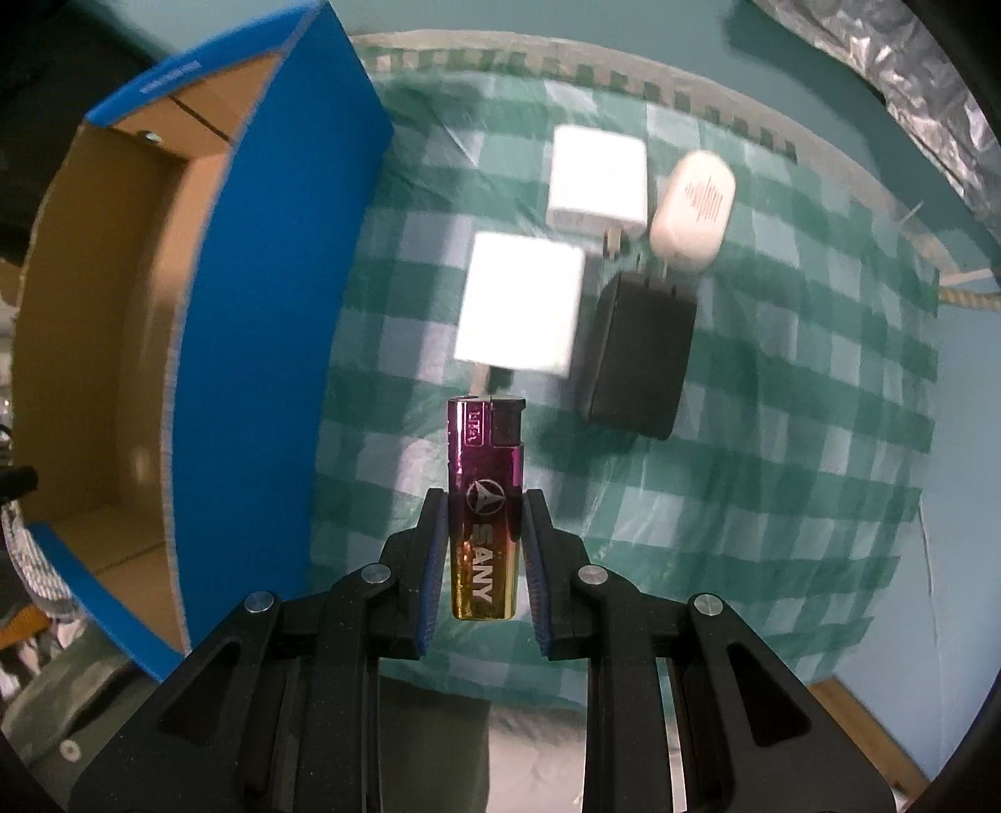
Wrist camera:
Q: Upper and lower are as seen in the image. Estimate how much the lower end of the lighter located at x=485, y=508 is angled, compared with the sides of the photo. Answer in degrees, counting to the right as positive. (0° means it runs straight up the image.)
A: -1
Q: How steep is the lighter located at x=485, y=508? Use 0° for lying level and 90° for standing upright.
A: 3 degrees
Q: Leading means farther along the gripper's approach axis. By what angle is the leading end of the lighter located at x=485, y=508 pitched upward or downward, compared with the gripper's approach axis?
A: 75 degrees up
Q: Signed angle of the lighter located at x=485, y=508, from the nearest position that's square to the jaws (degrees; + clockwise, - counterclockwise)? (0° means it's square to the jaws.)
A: 1
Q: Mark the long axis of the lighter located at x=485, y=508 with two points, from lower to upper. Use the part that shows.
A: x=483, y=619 and x=486, y=396
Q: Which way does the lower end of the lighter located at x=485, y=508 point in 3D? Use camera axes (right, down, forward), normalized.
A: [-0.01, 1.00, -0.01]
